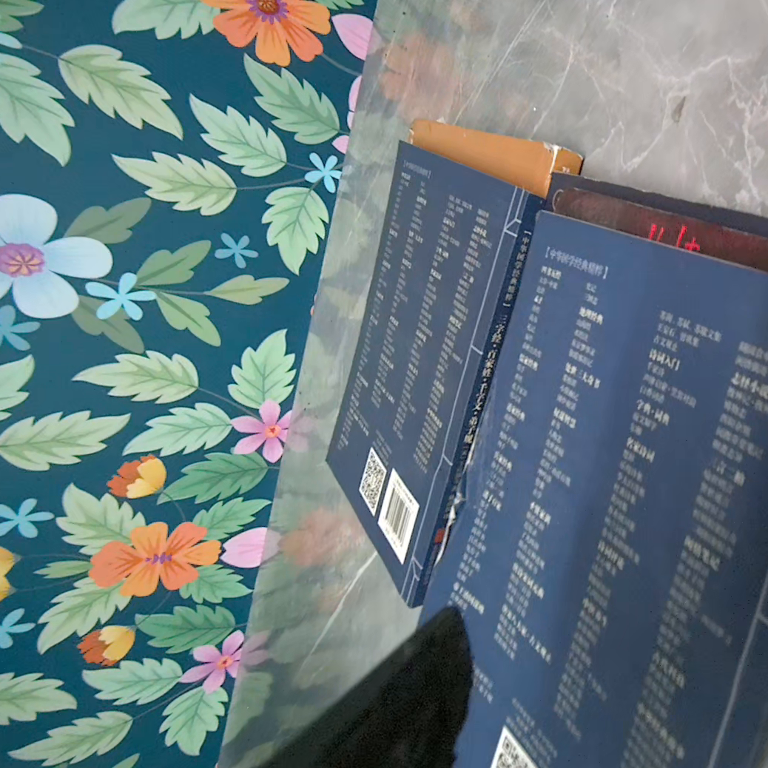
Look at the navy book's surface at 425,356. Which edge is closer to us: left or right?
right
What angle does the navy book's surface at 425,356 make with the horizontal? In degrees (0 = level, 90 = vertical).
4°
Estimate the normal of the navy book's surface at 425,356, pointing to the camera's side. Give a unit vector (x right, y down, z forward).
[-0.92, -0.07, -0.37]
